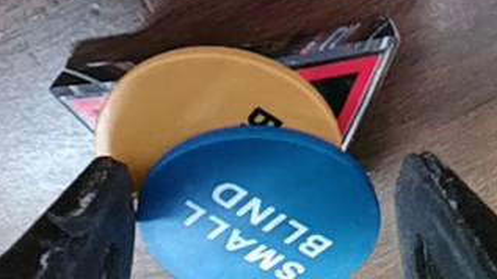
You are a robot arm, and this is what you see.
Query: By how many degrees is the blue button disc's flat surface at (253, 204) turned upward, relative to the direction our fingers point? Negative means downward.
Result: 21
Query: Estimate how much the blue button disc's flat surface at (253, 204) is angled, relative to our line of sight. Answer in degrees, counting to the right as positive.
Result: -3
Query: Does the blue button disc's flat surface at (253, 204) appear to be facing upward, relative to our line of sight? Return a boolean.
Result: false
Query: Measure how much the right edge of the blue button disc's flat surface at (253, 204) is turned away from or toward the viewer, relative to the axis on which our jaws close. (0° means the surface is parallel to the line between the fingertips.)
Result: toward the viewer by 2°
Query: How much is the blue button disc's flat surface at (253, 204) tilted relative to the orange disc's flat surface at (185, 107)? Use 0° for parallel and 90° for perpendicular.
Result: 2°
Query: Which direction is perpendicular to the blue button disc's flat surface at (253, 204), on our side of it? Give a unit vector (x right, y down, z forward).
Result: x=-0.06, y=0.47, z=-0.88
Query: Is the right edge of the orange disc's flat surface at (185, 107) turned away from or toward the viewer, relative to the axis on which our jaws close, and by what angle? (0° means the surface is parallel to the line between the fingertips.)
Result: toward the viewer by 3°
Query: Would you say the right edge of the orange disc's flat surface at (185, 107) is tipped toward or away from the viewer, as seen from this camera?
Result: toward the viewer
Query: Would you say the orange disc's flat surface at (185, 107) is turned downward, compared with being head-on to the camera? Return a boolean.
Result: true
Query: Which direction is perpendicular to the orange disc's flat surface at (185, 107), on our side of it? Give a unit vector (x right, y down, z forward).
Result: x=-0.07, y=0.49, z=-0.87
